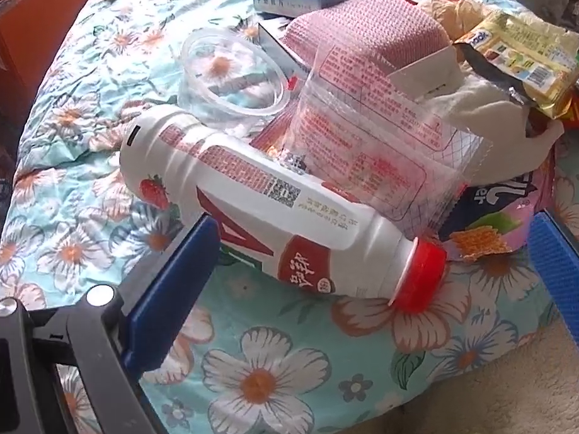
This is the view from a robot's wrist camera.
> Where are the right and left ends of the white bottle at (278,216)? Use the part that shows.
(435,290) and (131,124)
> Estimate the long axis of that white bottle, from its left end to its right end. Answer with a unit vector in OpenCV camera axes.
x=0.87, y=0.46, z=-0.19
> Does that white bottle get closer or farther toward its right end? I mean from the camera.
closer
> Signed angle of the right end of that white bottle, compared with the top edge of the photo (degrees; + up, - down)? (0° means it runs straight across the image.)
-29
